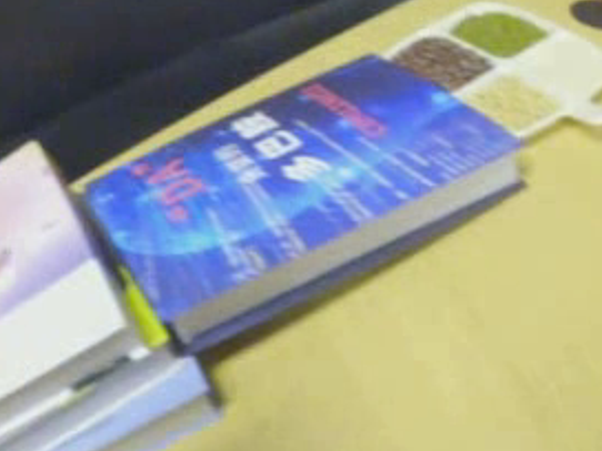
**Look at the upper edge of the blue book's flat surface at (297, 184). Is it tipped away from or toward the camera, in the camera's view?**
away from the camera

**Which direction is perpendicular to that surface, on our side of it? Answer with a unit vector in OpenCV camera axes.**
x=-0.19, y=-0.75, z=-0.64

